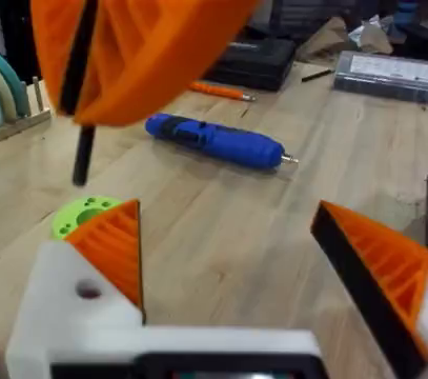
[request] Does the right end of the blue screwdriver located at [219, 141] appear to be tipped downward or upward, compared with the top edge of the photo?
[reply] Downward
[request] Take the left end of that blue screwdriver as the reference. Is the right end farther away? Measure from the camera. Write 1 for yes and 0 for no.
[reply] 0
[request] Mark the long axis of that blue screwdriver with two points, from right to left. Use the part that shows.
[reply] [297, 164] and [146, 120]
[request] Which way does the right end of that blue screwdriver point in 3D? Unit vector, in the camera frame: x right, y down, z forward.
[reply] [0.89, 0.33, -0.31]
